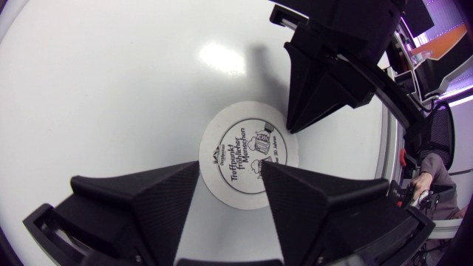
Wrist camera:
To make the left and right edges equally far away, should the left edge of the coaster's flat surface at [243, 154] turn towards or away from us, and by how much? Turn it away from us by 21°.
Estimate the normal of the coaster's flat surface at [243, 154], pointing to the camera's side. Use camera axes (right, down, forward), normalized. x=0.31, y=-0.09, z=-0.95
